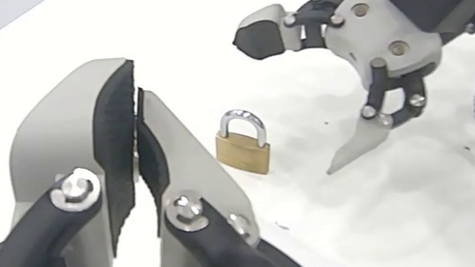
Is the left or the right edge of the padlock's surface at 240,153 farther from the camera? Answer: The left edge
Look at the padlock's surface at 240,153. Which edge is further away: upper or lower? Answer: The lower edge
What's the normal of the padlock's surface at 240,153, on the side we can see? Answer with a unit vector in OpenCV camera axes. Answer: (-0.28, 0.64, -0.71)
